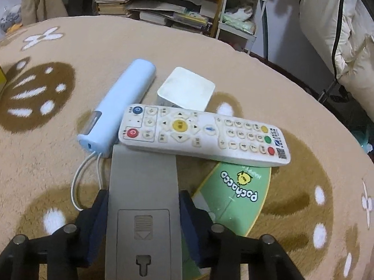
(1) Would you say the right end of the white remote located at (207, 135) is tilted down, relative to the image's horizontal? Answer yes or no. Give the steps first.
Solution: Ends: right (292, 152); left (119, 122)
Result: Yes
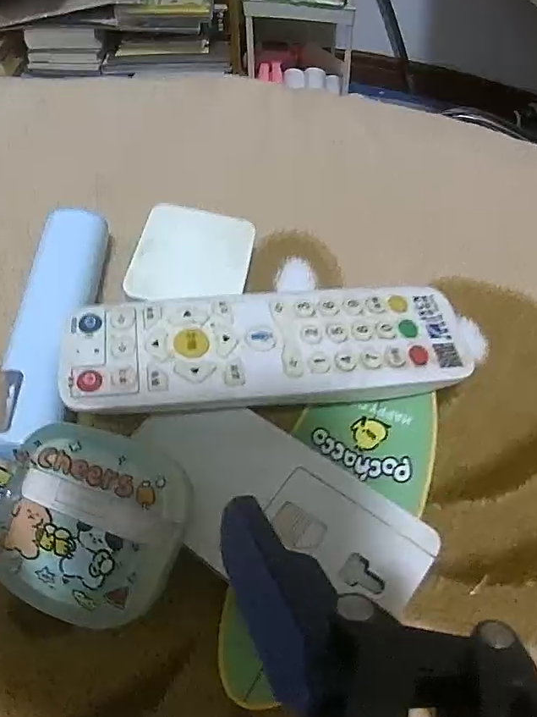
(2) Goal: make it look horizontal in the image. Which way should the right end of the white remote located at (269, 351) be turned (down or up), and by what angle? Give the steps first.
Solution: Ends: right (478, 333); left (56, 369)
Result: Turn it 5 degrees down
